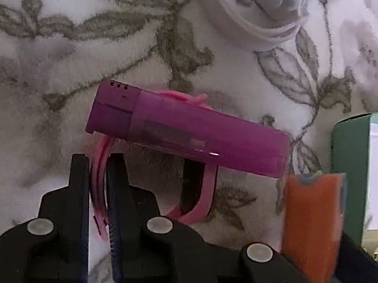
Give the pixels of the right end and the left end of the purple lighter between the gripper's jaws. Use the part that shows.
(288,159) and (92,104)

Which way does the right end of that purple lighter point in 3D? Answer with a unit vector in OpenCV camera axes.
(0.91, 0.25, 0.34)

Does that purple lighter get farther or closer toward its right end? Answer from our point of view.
farther

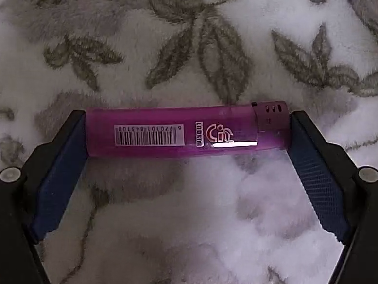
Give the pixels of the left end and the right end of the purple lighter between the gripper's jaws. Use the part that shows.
(85,133) and (289,124)

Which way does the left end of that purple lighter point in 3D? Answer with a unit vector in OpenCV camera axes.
(-1.00, 0.05, -0.01)

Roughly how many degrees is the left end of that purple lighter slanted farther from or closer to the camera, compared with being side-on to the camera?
closer to the camera by 1 deg

